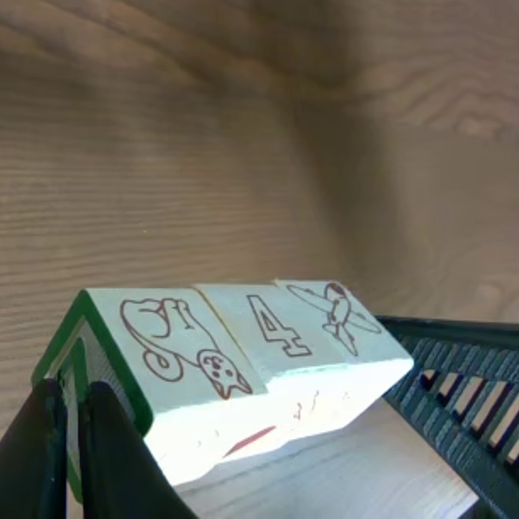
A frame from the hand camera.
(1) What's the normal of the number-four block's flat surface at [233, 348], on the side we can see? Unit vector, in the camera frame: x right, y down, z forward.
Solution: [0.52, -0.73, -0.46]
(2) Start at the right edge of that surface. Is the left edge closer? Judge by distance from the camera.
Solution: Yep
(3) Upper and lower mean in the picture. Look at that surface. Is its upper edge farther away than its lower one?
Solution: Yep
